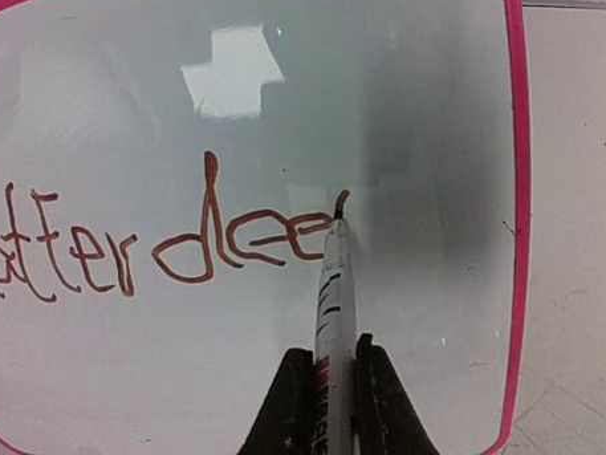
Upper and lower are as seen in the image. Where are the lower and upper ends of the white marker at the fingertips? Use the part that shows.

(x=334, y=454) and (x=337, y=191)

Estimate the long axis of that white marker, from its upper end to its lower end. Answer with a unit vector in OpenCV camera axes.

(-0.08, 0.36, -0.93)

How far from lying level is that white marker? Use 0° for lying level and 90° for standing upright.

43°.

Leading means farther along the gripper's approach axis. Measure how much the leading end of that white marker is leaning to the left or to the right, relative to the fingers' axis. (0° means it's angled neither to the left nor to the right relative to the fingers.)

1° to the right.

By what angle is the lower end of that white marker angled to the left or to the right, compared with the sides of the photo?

1° to the left.

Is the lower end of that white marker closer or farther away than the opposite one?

Closer.

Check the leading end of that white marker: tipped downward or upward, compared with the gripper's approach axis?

Downward.

